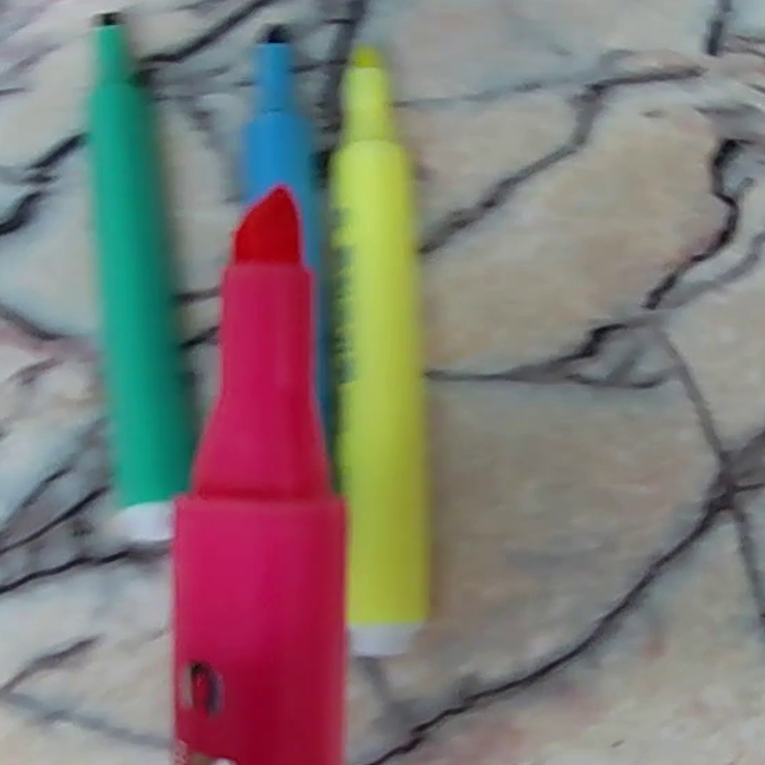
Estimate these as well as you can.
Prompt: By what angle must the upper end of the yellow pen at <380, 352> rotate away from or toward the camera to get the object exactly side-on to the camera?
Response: Turn it 17° toward the camera

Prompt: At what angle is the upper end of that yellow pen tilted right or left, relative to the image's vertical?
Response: 3° left

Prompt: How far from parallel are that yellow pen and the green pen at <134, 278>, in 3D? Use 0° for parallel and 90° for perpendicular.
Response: 7°

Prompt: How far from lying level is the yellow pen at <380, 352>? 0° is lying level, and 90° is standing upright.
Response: 1°

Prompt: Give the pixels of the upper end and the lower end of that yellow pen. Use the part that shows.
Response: <362, 47> and <389, 656>

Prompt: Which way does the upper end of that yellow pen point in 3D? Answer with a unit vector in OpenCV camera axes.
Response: x=-0.04, y=-0.97, z=0.24

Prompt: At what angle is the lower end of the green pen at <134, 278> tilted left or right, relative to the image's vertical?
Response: 5° right

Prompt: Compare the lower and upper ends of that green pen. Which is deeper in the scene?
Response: The upper end

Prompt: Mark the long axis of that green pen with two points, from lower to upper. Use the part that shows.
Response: <161, 542> and <115, 13>

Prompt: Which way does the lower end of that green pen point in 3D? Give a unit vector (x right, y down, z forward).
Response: x=0.17, y=0.96, z=-0.23

